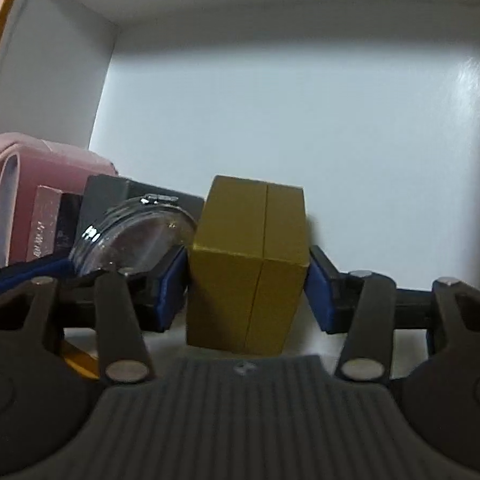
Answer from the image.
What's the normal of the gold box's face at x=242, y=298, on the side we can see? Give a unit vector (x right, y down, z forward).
x=-0.10, y=0.55, z=-0.83
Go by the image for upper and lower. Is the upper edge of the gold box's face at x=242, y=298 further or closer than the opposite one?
closer
